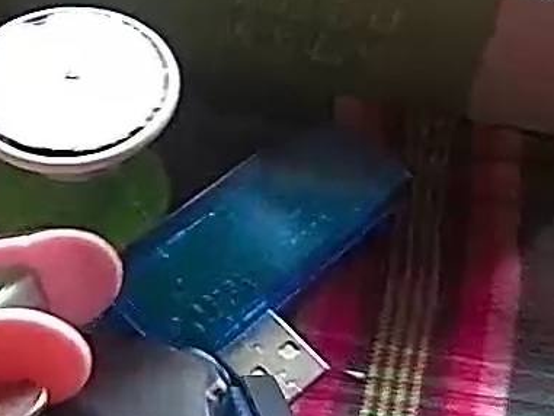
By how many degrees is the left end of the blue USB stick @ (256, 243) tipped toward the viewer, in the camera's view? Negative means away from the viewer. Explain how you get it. Ends: left (117, 336); right (391, 148)
Axis, right to left (right, down, forward): [-0.75, 0.51, -0.42]
Result: 23
